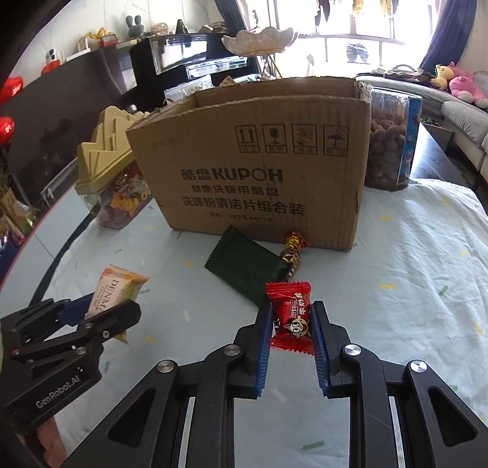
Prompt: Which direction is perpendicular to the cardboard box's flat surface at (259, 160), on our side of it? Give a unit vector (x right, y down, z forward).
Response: (-0.36, 0.73, -0.58)

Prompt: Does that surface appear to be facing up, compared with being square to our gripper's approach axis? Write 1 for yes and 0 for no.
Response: 0

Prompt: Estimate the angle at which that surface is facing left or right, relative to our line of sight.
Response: 23° left.

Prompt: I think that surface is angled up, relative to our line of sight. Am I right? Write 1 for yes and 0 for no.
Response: 0

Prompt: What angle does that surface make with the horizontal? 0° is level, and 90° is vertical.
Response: 87°.

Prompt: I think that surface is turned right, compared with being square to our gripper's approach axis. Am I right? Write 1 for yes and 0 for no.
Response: 0

